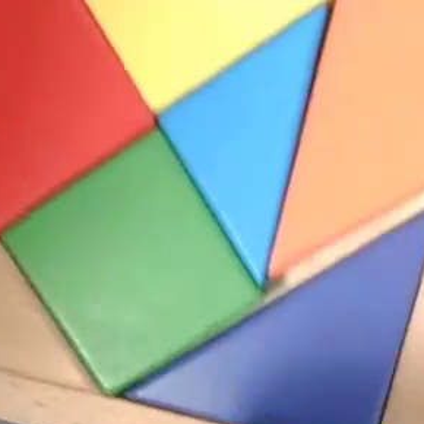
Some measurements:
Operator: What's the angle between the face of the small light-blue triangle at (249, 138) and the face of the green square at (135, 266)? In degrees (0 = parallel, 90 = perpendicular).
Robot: 1°
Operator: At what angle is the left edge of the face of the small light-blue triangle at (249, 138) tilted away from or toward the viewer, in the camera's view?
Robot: 11° away
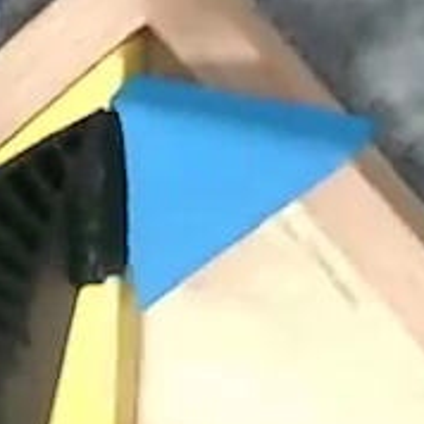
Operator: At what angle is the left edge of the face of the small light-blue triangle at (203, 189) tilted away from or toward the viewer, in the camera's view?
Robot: 18° away
